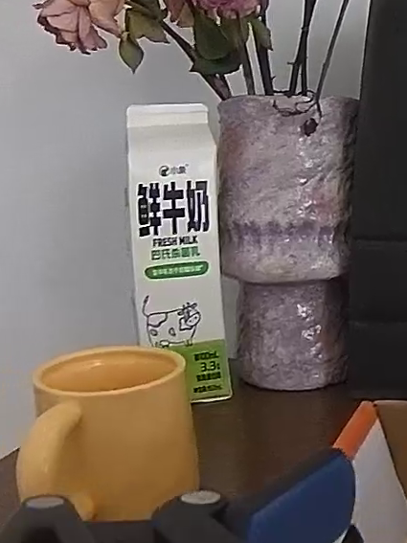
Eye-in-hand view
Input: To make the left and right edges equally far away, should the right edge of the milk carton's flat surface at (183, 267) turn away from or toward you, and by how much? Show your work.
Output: Normal (right, down, forward): [0.18, 0.12, -0.98]
Result: turn it 9° toward me
